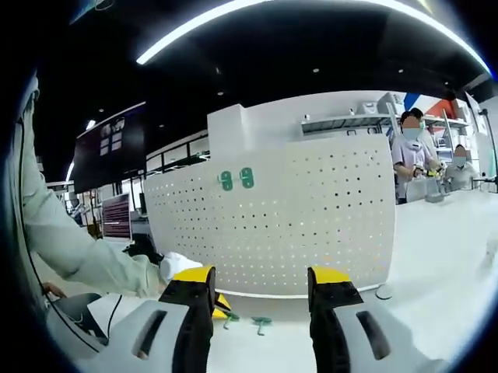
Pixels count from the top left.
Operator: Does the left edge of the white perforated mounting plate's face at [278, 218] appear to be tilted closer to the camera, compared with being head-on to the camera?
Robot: No
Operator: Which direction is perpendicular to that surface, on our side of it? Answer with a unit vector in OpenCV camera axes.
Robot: (-0.34, 0.07, -0.94)
